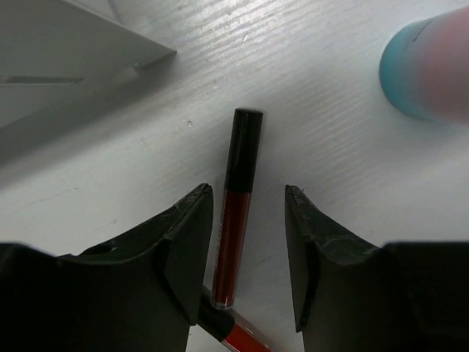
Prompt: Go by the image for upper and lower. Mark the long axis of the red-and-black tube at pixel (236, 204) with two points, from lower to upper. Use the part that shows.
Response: (222, 308) and (248, 109)

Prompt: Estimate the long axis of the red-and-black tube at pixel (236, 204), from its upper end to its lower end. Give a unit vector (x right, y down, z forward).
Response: [-0.12, 0.95, 0.30]

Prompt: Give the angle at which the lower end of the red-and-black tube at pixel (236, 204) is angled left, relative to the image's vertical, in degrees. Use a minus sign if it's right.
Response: 8

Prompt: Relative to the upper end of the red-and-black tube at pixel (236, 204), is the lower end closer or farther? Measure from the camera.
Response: Farther.

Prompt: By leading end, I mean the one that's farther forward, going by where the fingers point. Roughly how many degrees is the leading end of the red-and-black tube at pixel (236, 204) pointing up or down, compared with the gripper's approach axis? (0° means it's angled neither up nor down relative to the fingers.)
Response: 52° up.

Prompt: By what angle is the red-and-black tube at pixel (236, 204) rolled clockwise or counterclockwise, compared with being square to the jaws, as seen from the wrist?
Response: 10° clockwise.

